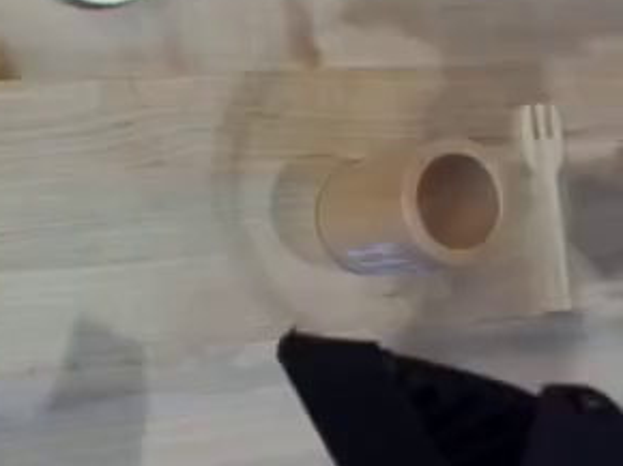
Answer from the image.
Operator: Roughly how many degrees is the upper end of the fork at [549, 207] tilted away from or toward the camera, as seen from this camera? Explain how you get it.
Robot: Ends: upper [536, 103]; lower [562, 310]
Axis, lower to upper (right, down, forward): x=-0.12, y=-0.99, z=0.03
Result: away by 1°
